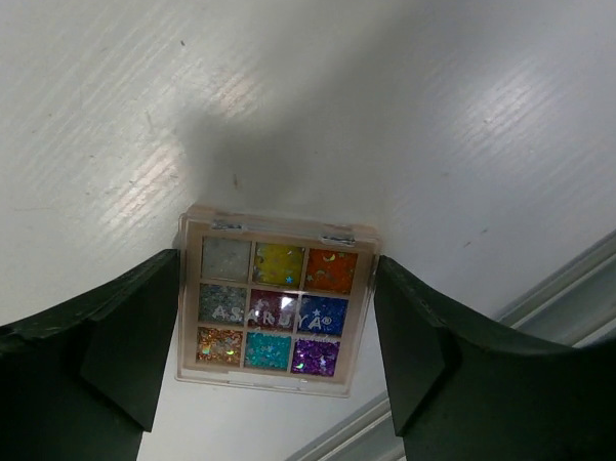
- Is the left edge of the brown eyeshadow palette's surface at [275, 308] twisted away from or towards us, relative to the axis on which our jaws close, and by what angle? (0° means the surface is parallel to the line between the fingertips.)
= 1 deg towards
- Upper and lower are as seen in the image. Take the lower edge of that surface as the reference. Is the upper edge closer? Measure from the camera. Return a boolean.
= true
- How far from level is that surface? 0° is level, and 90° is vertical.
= 1 deg
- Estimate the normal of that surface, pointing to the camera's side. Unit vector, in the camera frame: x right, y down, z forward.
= x=0.05, y=0.34, z=-0.94
